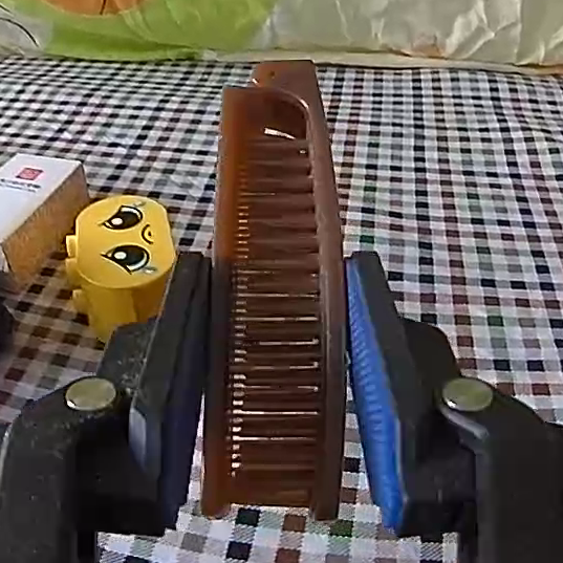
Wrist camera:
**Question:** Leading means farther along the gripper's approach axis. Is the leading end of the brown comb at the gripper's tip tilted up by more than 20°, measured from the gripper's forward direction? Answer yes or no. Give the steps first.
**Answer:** Ends: upper (274, 63); lower (282, 521)
Axis, lower to upper (right, down, forward): x=-0.02, y=-0.94, z=0.34
Fingers: x=-0.02, y=-0.51, z=0.86
Result: yes

